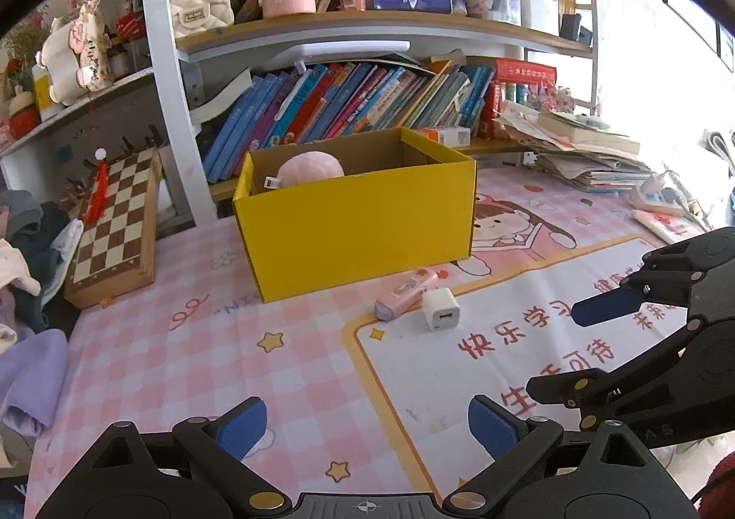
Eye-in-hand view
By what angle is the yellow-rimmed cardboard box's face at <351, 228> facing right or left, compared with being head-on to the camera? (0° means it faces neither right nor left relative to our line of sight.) Right by 14 degrees.
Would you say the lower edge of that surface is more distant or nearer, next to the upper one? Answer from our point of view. More distant.
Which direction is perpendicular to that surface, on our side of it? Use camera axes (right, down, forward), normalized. (0.26, 0.51, -0.82)
